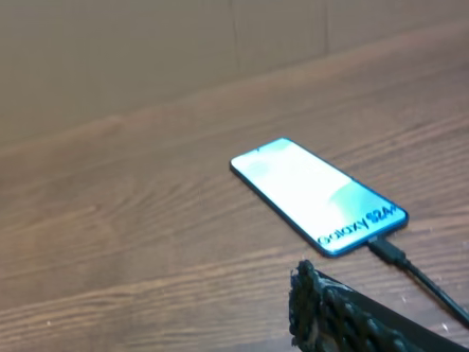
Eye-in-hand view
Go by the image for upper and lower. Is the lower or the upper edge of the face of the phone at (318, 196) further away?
upper

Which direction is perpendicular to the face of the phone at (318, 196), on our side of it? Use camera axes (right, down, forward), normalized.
(-0.15, -0.78, -0.61)

